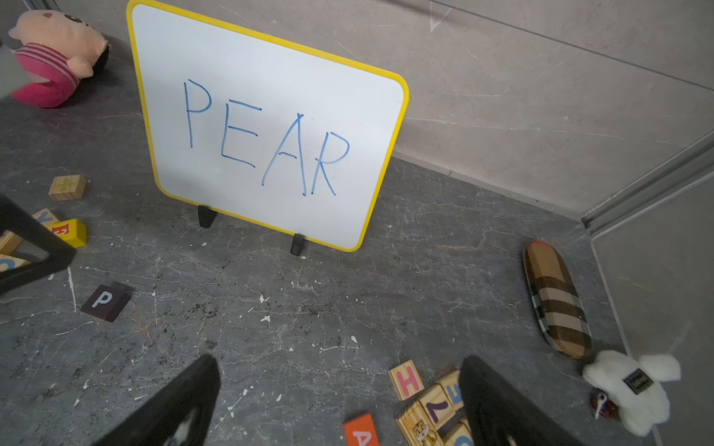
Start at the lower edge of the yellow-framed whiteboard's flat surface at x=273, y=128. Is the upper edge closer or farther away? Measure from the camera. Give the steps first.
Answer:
Normal (right, down, forward): [-0.11, 0.50, -0.86]
Result: Closer
